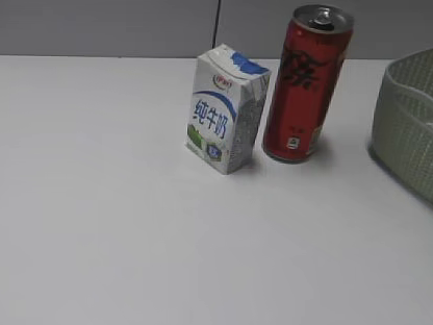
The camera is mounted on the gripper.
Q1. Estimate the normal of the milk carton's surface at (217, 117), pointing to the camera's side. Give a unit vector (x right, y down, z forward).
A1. [-0.71, 0.37, -0.60]

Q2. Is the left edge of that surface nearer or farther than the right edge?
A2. Farther.

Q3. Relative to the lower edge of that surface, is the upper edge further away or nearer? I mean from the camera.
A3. Nearer.

